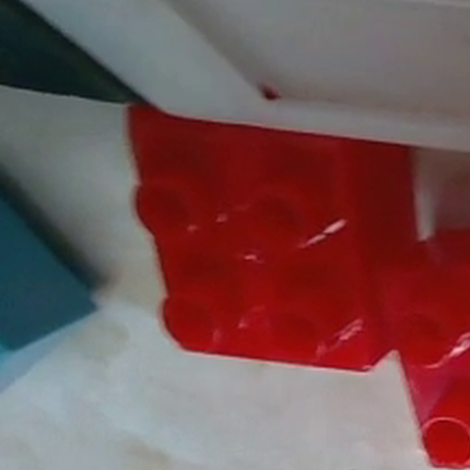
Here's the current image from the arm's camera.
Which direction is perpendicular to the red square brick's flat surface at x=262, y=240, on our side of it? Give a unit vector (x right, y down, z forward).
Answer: [-0.58, 0.28, -0.76]
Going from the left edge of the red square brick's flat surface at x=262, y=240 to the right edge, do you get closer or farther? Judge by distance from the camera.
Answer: Closer.
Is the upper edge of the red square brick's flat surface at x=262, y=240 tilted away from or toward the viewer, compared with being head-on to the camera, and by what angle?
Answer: 20° toward the viewer.
